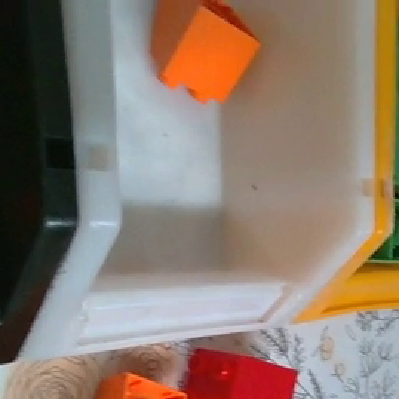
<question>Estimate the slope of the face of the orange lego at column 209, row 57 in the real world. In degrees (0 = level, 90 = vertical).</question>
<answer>49°</answer>
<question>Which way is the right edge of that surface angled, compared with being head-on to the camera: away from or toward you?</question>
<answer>away</answer>
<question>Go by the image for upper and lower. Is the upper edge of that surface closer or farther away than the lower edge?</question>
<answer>closer</answer>
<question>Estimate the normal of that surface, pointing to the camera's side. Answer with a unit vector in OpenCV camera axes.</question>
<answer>x=0.29, y=0.66, z=-0.69</answer>
